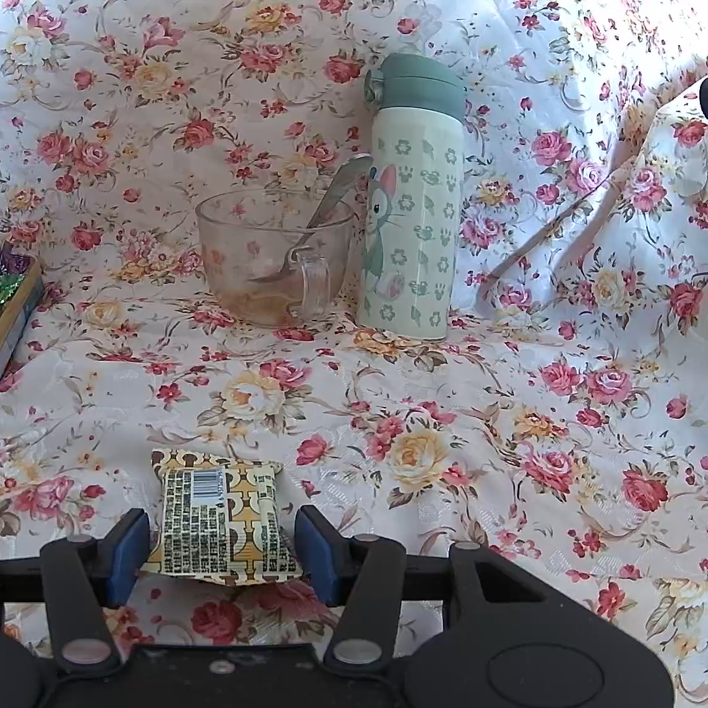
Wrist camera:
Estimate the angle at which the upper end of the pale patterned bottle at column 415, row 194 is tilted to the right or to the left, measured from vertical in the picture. right by 4 degrees
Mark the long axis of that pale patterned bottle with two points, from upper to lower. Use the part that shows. column 419, row 55 and column 398, row 335
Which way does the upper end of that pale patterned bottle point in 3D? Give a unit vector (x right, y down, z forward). x=0.14, y=-0.96, z=-0.25
